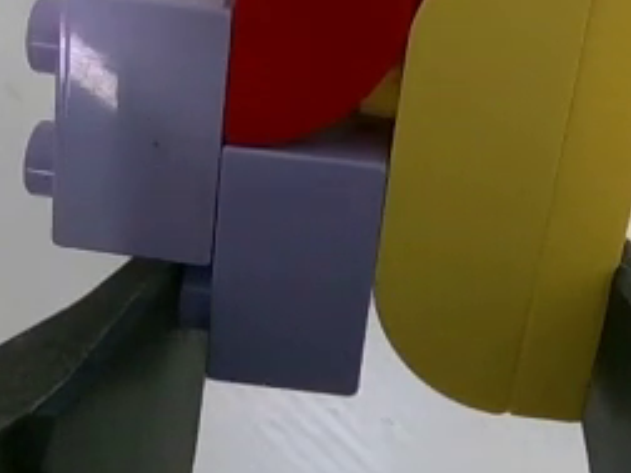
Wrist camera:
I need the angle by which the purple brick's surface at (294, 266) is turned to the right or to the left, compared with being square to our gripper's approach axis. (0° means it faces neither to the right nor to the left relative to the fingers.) to the left by 1 degree
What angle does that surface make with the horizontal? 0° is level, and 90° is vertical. 8 degrees
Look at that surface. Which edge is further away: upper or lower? the lower edge
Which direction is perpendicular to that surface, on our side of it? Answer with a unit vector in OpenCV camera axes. [-0.10, 0.45, -0.89]
